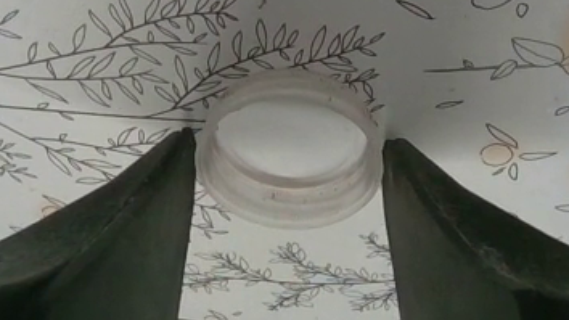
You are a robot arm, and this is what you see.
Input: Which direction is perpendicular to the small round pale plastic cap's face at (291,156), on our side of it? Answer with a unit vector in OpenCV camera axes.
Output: x=-0.09, y=0.65, z=-0.75
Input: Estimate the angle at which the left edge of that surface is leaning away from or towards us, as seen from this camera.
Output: 6° away
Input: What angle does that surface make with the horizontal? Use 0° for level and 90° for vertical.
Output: 6°
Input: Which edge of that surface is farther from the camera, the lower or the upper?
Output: lower
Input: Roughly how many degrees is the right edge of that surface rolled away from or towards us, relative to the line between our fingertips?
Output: 4° towards
